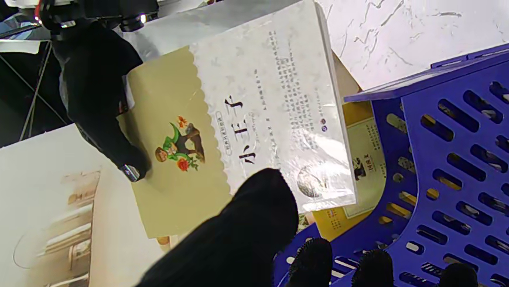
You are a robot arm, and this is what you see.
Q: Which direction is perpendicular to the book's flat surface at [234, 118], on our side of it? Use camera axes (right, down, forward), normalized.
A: (-0.51, 0.08, -0.86)
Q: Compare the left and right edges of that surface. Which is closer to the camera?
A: The right edge.
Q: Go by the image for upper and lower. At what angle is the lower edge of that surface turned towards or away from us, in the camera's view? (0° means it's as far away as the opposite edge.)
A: 1 degree away from us.
